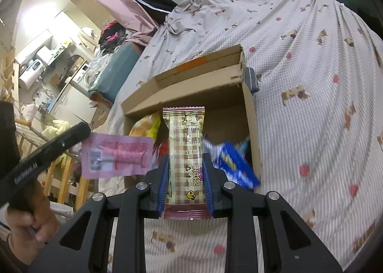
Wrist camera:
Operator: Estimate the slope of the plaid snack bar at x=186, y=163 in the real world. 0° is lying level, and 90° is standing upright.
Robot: 7°.
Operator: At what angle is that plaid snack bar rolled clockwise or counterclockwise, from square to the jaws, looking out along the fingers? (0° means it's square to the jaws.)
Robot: Counterclockwise by 1°.
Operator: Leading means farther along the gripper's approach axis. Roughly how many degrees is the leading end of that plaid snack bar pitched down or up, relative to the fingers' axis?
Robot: Up by 49°.
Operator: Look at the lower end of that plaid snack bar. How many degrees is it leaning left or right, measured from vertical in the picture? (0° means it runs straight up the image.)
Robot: Right by 1°.
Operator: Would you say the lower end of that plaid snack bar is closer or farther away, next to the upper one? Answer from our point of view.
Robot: Closer.
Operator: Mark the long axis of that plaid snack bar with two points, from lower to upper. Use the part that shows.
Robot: x=187, y=218 and x=185, y=107
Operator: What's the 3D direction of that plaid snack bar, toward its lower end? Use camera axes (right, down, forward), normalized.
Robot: x=0.03, y=0.94, z=-0.33
